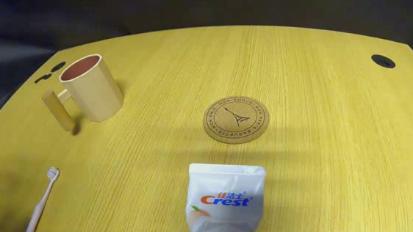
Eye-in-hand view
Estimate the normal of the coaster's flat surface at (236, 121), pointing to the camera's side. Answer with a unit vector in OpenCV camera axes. (-0.15, -0.69, -0.71)
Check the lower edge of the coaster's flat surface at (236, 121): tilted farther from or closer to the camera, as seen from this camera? Closer to the camera.
